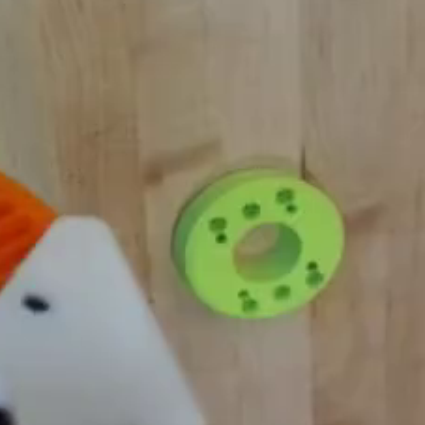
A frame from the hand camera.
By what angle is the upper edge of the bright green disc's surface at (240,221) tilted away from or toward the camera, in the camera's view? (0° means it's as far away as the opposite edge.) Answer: 26 degrees toward the camera
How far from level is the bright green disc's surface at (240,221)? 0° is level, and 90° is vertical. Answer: 1 degree
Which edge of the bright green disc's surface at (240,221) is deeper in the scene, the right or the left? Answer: the right edge
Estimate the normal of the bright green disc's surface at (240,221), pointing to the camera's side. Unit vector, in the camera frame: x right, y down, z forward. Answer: (0.44, 0.38, -0.81)
